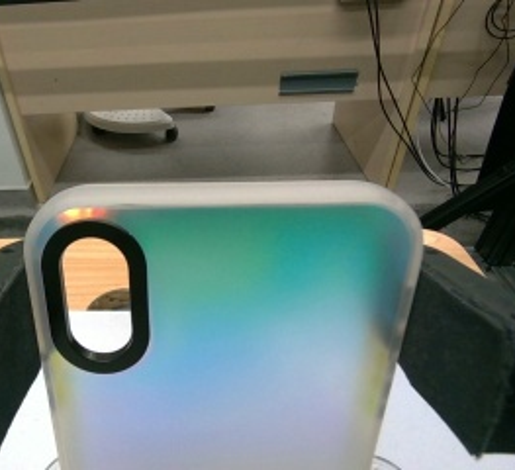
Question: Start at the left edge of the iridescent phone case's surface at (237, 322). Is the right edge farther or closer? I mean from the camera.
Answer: Farther

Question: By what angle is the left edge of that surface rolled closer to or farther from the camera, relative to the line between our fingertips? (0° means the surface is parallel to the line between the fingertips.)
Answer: 0 deg

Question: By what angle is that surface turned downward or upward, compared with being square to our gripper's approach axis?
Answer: 6 deg down

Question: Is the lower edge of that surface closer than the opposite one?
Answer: No

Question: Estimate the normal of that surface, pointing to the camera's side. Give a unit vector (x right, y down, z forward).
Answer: (0.19, 0.40, -0.90)

